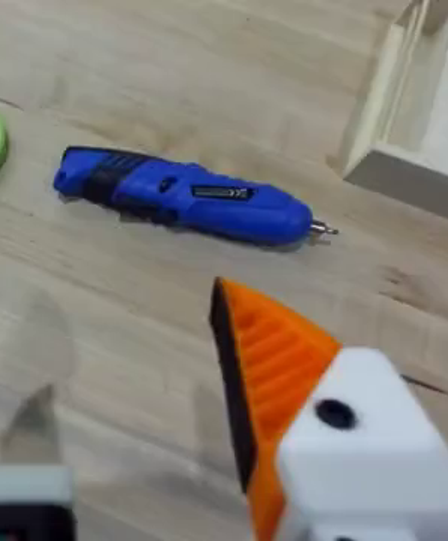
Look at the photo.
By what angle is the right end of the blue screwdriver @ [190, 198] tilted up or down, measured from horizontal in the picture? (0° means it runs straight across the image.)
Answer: down by 14°
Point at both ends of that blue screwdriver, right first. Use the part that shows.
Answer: [336, 234] and [57, 166]
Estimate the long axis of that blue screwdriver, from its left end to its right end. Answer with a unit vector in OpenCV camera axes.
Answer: (0.96, 0.26, 0.14)
